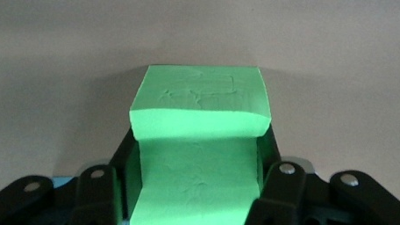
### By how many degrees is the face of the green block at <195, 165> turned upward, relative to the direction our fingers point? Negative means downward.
-4

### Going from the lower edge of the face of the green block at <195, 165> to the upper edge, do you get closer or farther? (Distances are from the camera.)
Closer

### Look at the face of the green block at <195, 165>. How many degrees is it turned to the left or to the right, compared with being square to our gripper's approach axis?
Right by 1°

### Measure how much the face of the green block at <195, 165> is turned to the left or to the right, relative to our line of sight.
Left by 3°

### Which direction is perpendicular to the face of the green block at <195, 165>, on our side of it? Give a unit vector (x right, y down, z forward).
x=-0.03, y=0.44, z=-0.90

